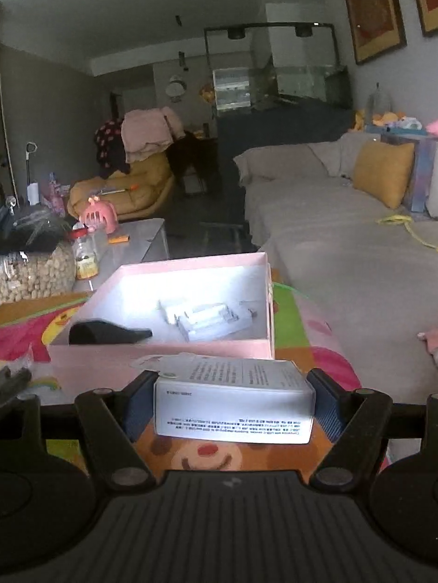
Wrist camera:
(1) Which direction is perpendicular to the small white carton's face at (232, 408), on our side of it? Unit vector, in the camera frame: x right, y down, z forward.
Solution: (-0.07, 0.06, -1.00)
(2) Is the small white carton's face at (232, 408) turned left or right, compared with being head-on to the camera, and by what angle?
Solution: 2° left
